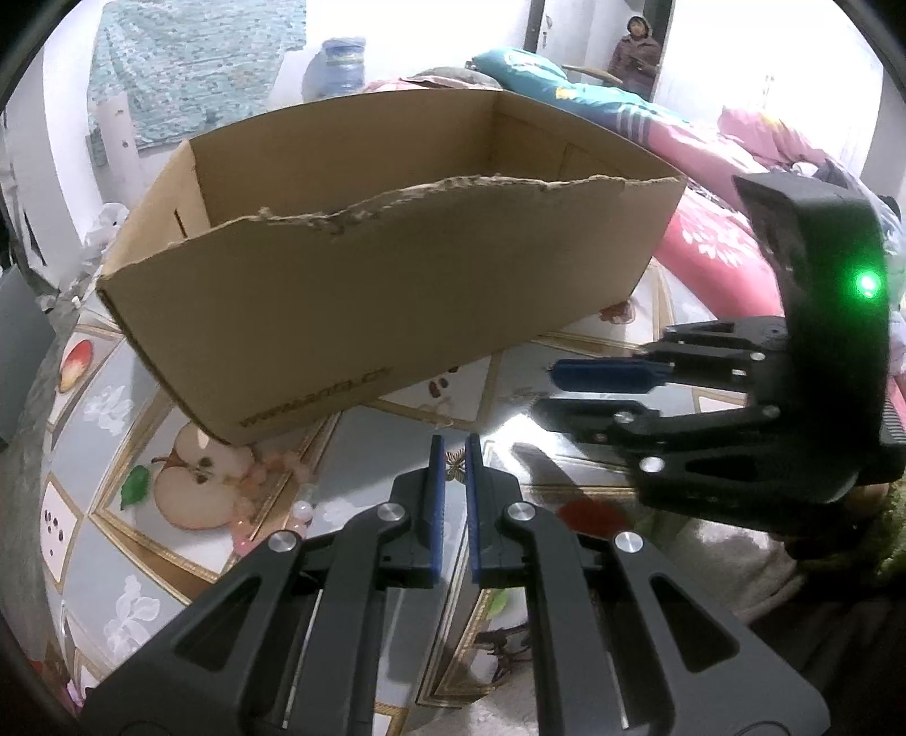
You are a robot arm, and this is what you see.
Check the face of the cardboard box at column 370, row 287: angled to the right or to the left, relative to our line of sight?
right
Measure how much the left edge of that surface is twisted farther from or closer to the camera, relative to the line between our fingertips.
28 deg closer
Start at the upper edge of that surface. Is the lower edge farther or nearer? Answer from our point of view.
farther
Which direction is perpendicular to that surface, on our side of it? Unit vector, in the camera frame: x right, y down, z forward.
x=0.47, y=0.75, z=-0.47
